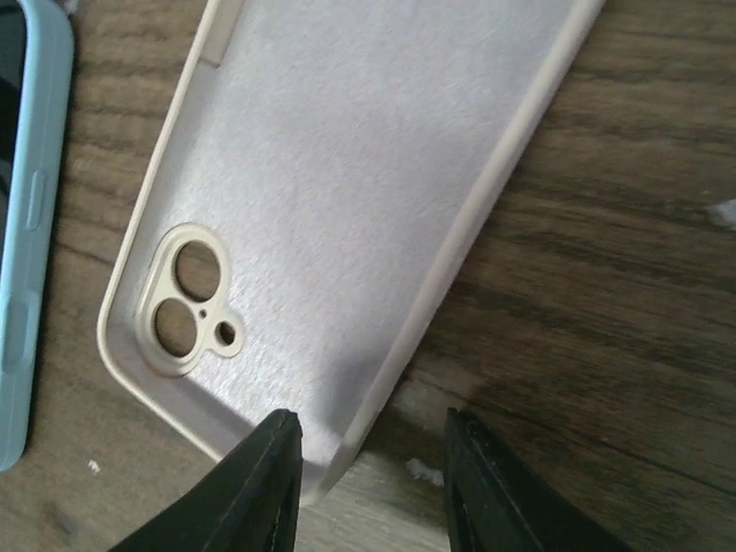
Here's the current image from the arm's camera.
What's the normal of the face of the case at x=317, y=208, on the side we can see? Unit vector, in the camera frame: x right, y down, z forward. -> [-0.34, 0.06, -0.94]
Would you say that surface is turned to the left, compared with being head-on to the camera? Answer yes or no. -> yes
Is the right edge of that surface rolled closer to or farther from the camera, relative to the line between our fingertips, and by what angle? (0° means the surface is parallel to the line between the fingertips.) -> closer by 19°
